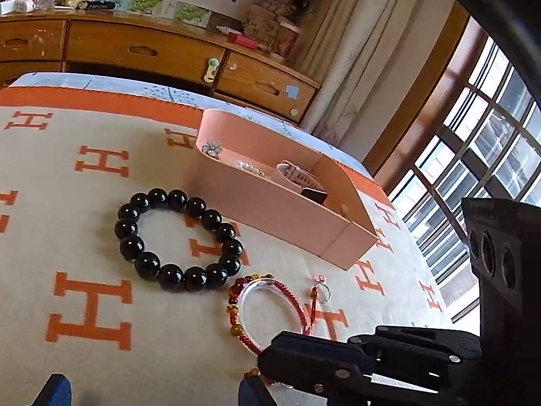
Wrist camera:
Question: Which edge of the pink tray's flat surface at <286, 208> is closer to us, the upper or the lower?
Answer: upper

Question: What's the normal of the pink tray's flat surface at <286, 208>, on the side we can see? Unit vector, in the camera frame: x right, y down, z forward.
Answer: x=0.06, y=0.57, z=-0.82

